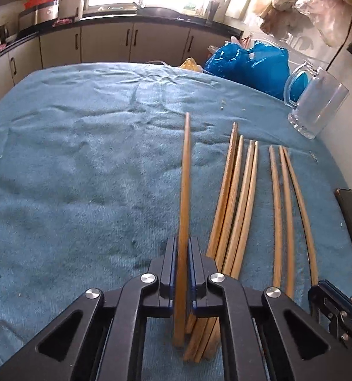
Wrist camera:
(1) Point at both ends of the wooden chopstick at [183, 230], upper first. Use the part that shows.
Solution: [188, 112] and [179, 346]
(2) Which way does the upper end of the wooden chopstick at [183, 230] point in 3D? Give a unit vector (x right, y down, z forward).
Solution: [0.06, -0.82, 0.57]
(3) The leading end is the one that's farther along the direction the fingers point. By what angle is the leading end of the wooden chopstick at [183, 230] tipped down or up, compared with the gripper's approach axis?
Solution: 42 degrees up
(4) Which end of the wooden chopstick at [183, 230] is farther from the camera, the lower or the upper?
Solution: upper
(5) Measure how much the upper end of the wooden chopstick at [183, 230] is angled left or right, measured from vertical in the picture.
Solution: 2 degrees right
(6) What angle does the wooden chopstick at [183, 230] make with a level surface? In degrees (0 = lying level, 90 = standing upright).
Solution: 2 degrees
